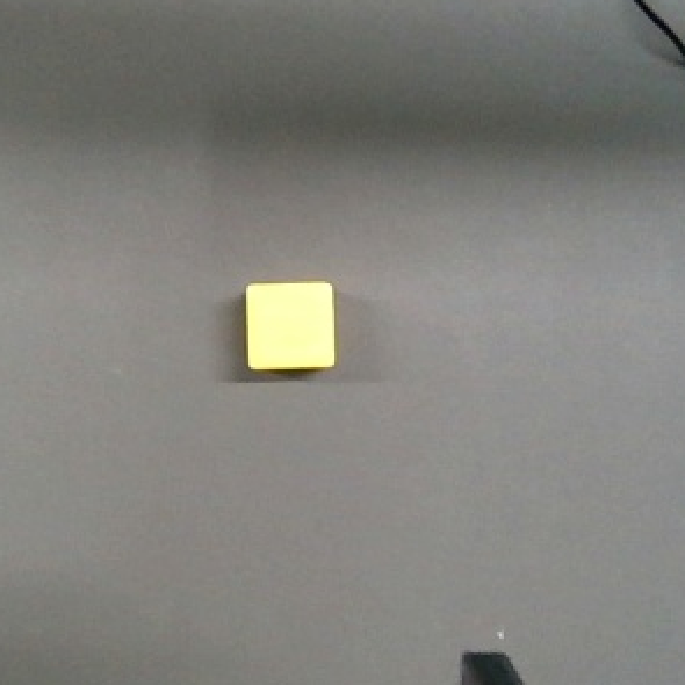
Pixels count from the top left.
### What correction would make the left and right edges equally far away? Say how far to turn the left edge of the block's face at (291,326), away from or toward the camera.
Turn it 2° away from the camera

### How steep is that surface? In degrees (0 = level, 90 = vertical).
1°

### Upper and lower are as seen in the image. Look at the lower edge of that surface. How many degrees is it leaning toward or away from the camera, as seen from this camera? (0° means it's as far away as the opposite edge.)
3° toward

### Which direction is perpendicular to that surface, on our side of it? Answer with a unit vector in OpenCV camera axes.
[0.10, -0.03, -1.00]

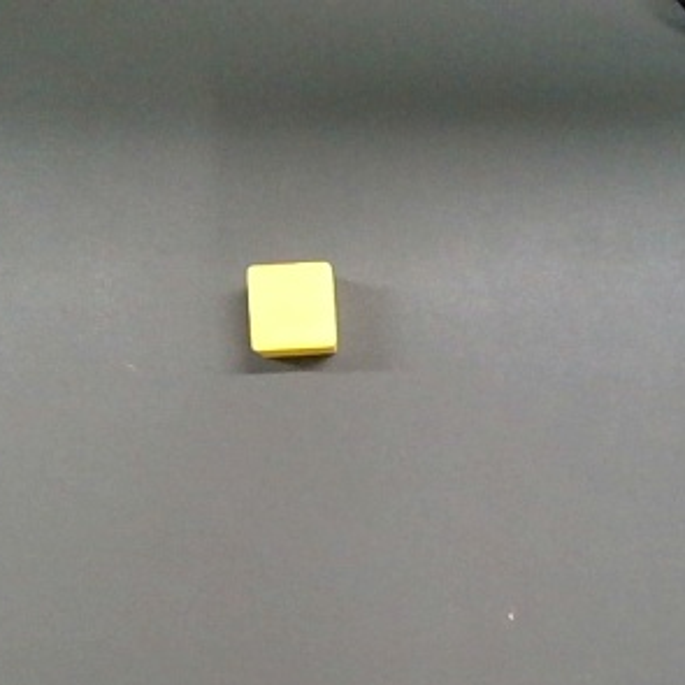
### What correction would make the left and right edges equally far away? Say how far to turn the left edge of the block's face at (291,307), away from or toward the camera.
Turn it 4° toward the camera

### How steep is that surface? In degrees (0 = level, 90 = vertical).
1°

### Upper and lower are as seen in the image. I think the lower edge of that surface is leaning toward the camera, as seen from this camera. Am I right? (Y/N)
Y

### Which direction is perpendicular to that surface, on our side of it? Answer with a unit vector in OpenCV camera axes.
[-0.01, -0.12, -0.99]

